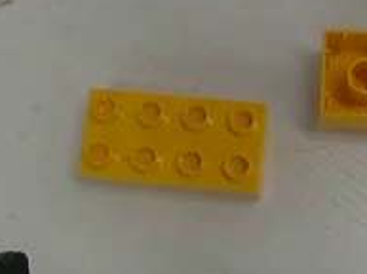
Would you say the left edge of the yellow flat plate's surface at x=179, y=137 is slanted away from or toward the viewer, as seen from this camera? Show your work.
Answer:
Normal (right, down, forward): (-0.14, -0.21, -0.97)
Result: away from the viewer
